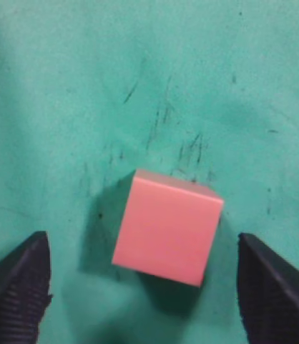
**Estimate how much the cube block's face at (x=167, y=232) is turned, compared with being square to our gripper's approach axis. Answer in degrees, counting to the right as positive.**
-4

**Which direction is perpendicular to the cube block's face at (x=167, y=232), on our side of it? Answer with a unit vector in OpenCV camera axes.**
x=-0.01, y=0.03, z=-1.00

